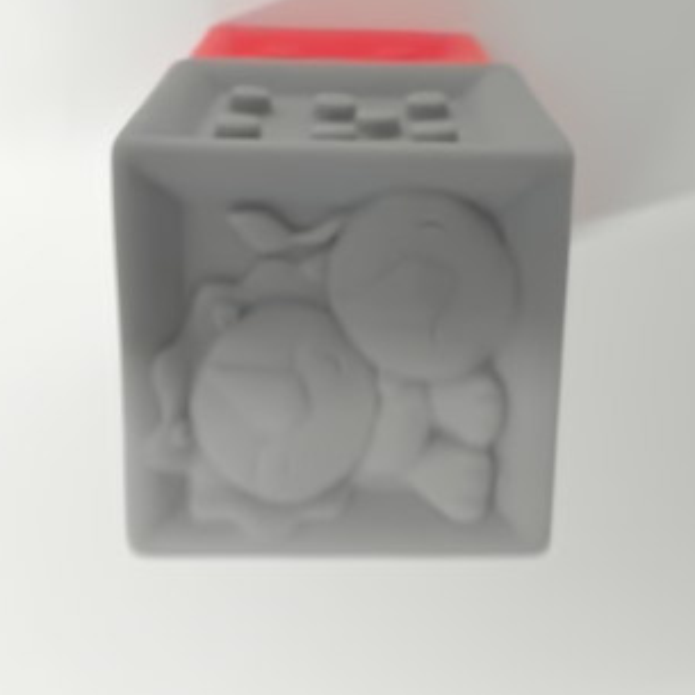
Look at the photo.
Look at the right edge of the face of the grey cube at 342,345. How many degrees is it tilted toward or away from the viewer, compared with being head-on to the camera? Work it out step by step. Normal (right, down, forward): (0.02, 0.36, -0.93)
Result: Away from the viewer by 1°.
